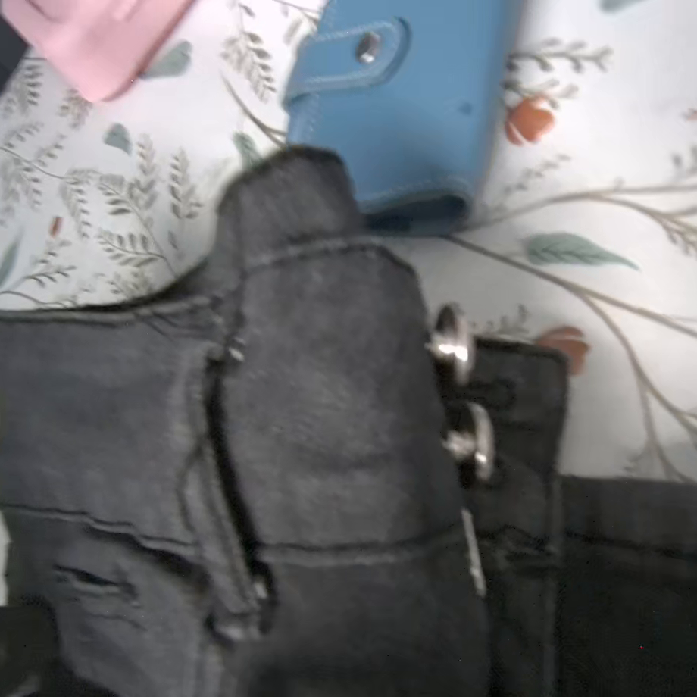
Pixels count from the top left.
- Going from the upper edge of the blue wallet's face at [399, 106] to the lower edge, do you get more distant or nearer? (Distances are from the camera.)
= nearer
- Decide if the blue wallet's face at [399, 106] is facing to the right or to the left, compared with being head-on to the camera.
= left
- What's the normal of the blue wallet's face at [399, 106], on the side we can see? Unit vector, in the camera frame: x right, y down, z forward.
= [-0.44, -0.36, -0.82]
